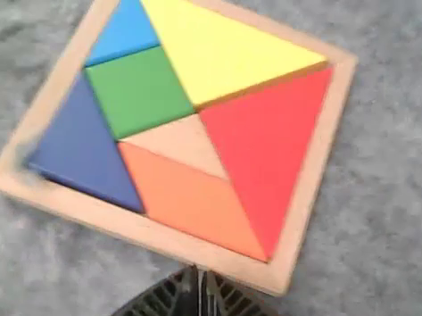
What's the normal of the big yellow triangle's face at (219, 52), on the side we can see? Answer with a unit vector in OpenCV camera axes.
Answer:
x=0.10, y=-0.42, z=-0.90
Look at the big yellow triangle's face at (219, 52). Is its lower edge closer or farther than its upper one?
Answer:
Closer.
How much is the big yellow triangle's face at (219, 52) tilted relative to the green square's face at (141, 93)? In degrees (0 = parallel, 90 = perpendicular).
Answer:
1 deg.
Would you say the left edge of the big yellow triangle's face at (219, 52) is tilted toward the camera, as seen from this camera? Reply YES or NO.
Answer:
YES
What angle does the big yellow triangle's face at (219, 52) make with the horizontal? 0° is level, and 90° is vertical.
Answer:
2 deg.
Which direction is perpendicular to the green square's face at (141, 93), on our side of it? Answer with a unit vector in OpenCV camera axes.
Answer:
x=0.08, y=-0.42, z=-0.90
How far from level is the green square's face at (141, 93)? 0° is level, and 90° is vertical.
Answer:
3 deg.
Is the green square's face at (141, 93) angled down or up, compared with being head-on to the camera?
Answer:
Up.
